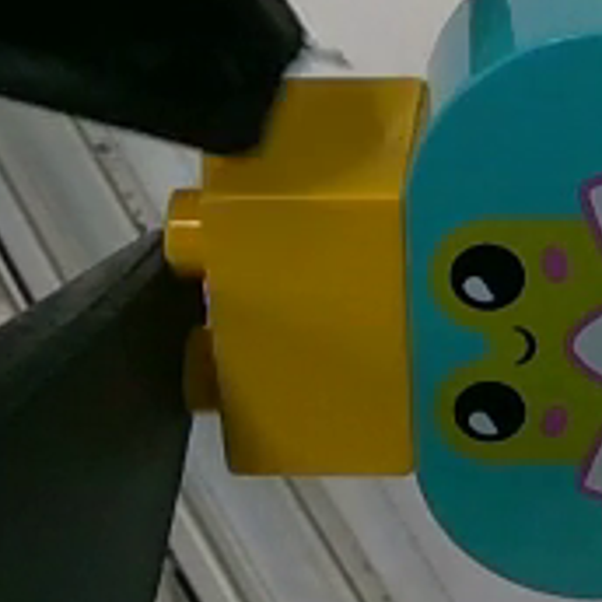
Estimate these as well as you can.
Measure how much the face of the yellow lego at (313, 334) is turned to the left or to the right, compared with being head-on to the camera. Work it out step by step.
Normal (right, down, forward): x=-0.15, y=0.51, z=-0.85
Result: 10 degrees left
